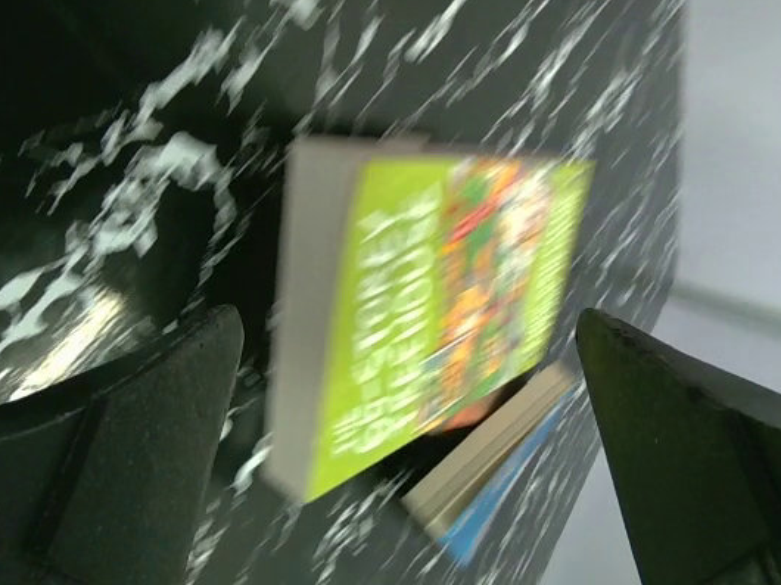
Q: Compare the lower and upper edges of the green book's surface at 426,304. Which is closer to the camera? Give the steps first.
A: Normal (right, down, forward): x=0.75, y=0.34, z=-0.57
Result: upper
